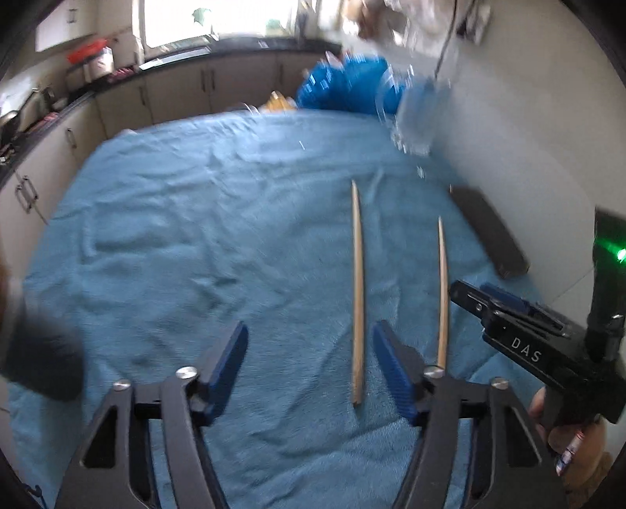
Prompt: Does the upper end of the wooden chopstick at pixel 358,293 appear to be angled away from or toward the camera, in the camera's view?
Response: Away.

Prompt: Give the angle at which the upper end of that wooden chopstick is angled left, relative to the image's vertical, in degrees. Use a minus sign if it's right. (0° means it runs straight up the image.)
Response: 0

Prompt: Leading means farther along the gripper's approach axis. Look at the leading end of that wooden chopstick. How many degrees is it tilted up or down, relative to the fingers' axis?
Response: Up by 40 degrees.

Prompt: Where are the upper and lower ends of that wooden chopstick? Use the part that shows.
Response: 354,180 and 356,406

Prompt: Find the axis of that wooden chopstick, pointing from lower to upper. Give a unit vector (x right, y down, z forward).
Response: x=0.09, y=-0.80, z=0.60

